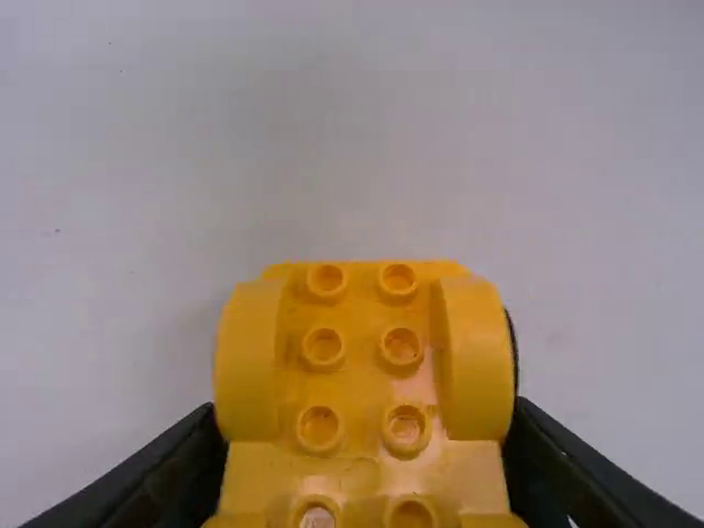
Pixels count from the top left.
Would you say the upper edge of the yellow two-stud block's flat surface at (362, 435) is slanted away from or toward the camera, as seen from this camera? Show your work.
Normal (right, down, forward): x=0.01, y=-0.50, z=-0.87
Result: Away from the camera
